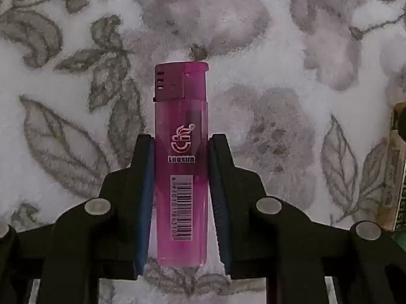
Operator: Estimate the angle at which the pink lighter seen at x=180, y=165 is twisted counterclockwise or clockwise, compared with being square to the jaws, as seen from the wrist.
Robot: Clockwise by 1°.
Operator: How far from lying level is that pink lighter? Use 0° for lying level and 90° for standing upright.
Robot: 3°.
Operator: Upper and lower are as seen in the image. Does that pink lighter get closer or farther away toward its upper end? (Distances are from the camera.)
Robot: Closer.
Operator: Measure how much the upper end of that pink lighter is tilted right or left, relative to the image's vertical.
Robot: Right by 1°.
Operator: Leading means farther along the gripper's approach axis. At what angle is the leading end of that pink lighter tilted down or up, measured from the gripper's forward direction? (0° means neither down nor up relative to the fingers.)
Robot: Up by 65°.
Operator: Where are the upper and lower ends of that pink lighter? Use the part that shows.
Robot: x=181, y=61 and x=178, y=268
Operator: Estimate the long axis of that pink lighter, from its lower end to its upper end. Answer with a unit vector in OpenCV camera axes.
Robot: x=0.01, y=-0.99, z=-0.11
